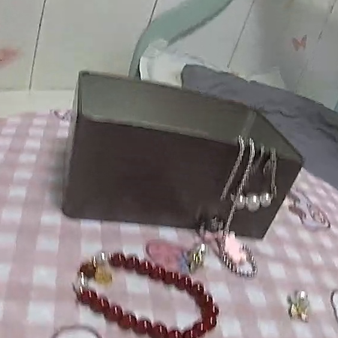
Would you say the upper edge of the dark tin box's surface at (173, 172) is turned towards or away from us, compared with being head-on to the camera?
Towards us
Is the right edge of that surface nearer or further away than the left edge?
Further away
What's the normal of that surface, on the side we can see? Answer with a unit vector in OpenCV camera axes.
x=0.19, y=0.50, z=-0.84
